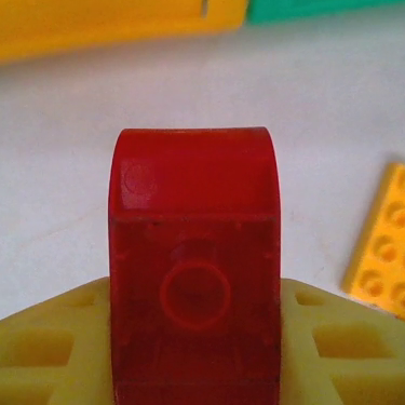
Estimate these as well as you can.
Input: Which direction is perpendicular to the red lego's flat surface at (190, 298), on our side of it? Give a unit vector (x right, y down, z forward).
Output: (0.07, 0.13, -0.99)
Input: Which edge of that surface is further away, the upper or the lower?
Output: the lower edge
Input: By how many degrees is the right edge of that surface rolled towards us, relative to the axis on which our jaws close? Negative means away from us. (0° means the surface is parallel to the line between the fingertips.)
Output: -3
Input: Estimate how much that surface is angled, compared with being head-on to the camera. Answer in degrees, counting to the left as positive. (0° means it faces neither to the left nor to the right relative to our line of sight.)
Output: -3
